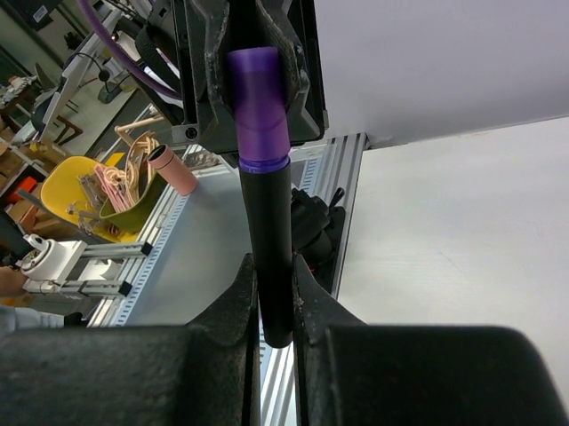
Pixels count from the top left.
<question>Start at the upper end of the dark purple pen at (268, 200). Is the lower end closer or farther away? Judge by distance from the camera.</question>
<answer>farther away</answer>
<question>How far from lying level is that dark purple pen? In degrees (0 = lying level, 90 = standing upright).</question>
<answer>59 degrees</answer>
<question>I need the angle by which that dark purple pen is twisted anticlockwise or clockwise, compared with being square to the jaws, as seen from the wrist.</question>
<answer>3 degrees anticlockwise</answer>
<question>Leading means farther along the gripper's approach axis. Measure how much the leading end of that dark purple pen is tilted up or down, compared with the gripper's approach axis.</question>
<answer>68 degrees up</answer>
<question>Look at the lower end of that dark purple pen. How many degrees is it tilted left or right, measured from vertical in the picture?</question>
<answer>4 degrees right</answer>
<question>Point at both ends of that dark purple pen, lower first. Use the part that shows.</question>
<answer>(280, 347) and (256, 47)</answer>
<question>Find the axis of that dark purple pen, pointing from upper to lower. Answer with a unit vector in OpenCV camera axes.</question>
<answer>x=0.05, y=0.88, z=0.47</answer>
